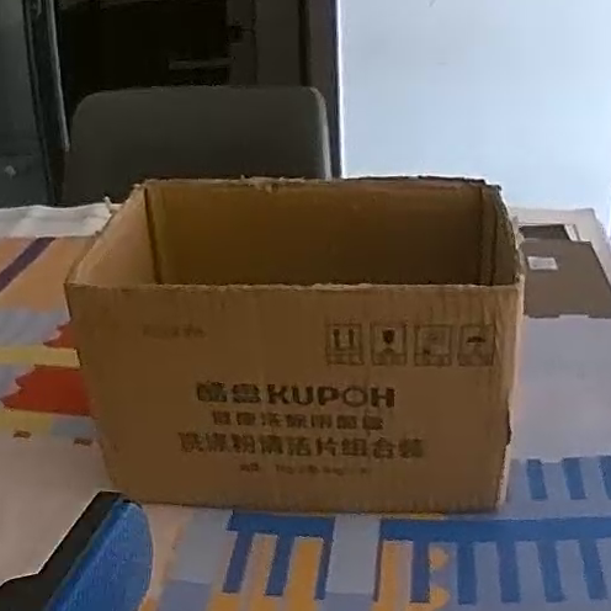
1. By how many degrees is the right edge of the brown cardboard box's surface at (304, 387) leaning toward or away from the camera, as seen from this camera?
toward by 9 degrees
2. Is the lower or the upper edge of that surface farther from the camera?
lower
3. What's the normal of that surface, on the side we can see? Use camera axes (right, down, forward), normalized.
x=-0.13, y=0.51, z=-0.85
